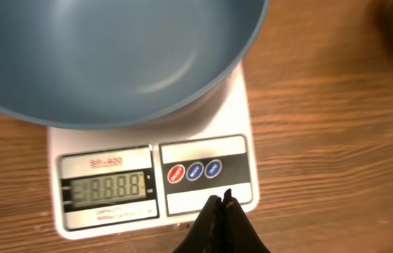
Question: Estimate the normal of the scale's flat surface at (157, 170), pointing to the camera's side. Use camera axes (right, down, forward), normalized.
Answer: x=-0.01, y=-0.07, z=-1.00

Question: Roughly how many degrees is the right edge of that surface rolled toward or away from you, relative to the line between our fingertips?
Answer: 7° away from me

